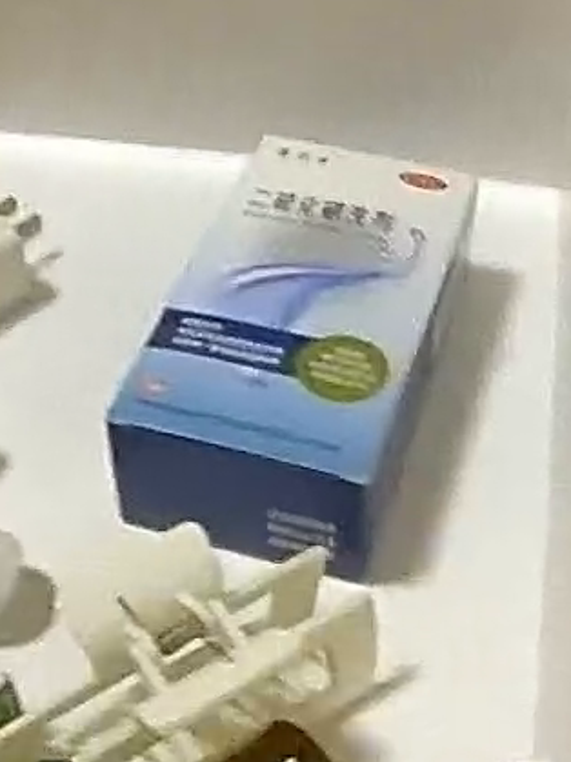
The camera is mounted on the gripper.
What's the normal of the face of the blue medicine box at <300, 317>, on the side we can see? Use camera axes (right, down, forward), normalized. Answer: (0.01, -0.68, -0.73)
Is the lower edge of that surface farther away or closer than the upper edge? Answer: closer
